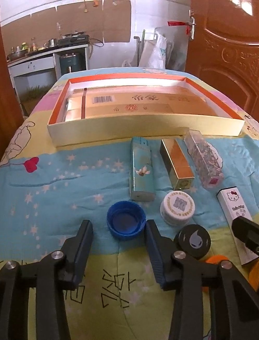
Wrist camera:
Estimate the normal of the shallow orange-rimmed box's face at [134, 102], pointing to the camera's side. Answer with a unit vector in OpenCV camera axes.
[0.03, -0.69, -0.72]
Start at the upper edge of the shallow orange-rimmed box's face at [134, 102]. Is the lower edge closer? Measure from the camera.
yes
